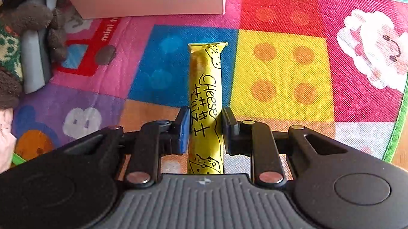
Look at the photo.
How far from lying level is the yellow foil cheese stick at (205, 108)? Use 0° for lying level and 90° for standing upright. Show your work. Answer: Ends: lower (204, 174); upper (205, 42)
Axis, upper to lower (right, down, forward): x=-0.01, y=0.98, z=-0.22
Up: x=-0.10, y=-0.31, z=-0.95
Result: 5°
